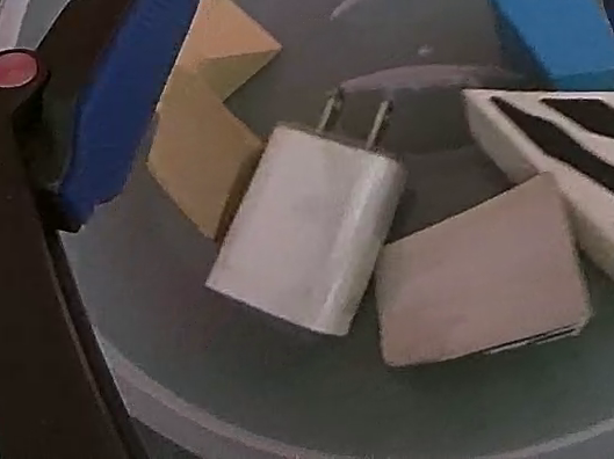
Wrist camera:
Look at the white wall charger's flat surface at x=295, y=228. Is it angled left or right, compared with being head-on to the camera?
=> Left
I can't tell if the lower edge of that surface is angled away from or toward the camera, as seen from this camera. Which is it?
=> Toward
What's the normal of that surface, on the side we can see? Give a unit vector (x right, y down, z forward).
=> [-0.24, -0.18, -0.95]
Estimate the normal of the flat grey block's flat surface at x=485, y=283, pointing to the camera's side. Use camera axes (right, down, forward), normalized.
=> [-0.84, -0.04, -0.54]
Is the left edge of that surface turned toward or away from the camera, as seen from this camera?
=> Away
